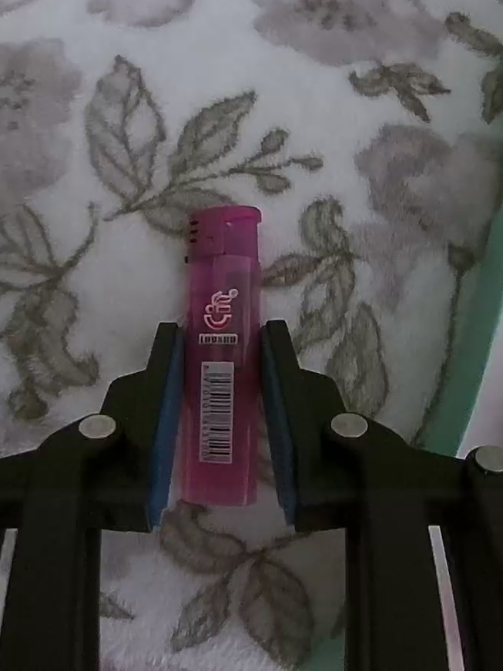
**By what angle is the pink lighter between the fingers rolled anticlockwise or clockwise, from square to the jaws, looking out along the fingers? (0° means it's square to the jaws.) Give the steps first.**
Ends: upper (x=224, y=205); lower (x=219, y=507)
Axis, lower to upper (right, down, forward): (0.00, -1.00, 0.06)
Fingers: (-0.07, -0.50, 0.87)
Result: 1° clockwise

